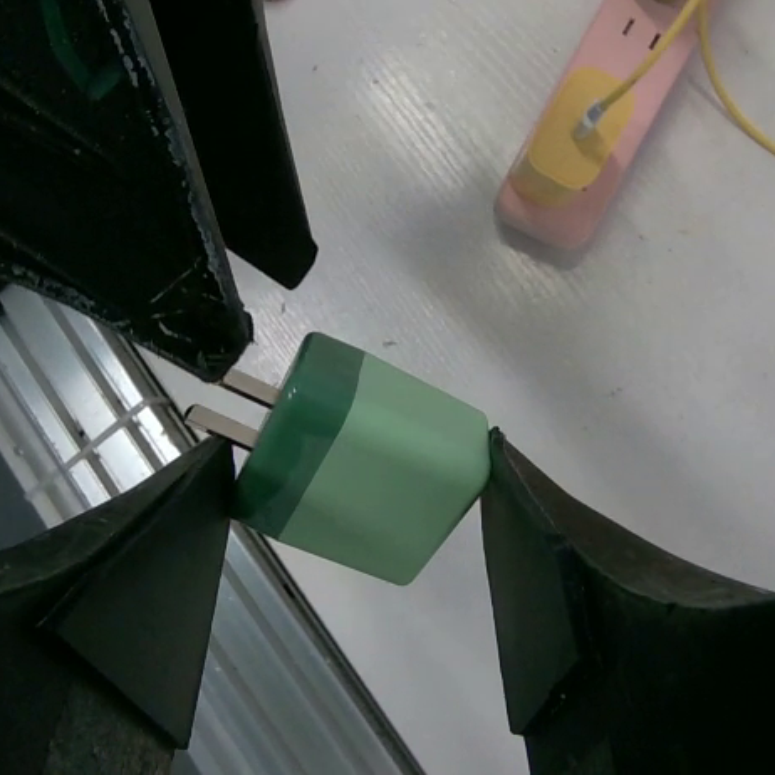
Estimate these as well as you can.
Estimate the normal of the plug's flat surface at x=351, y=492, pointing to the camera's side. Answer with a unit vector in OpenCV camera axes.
x=-0.04, y=0.45, z=-0.89
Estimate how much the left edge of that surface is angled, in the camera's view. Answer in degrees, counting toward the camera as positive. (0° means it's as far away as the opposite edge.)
-6
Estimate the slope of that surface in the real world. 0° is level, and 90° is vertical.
29 degrees
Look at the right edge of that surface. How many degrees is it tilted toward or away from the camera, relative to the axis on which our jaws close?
toward by 2 degrees
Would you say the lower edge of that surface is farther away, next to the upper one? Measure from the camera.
yes
